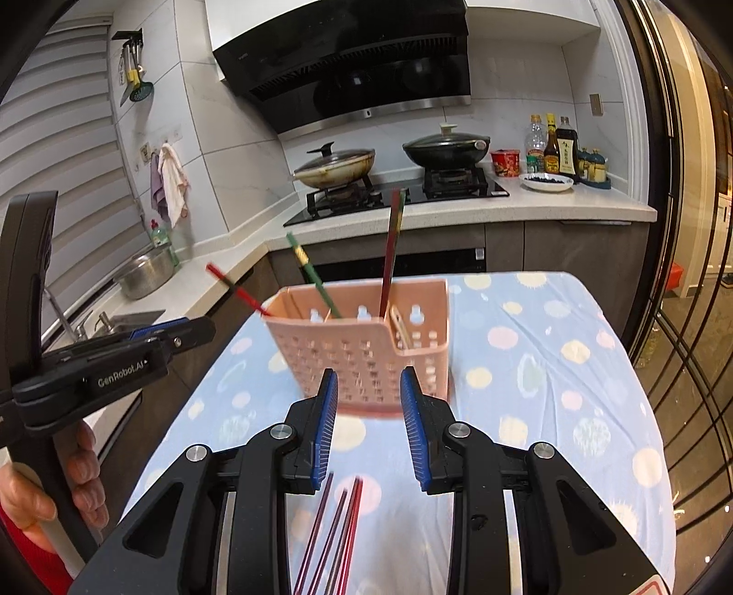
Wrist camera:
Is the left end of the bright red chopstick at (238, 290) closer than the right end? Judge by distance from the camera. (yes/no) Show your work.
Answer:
Ends: left (207, 264); right (269, 316)
Axis, right to left (right, down, forward): [-0.56, -0.60, -0.58]
Result: yes
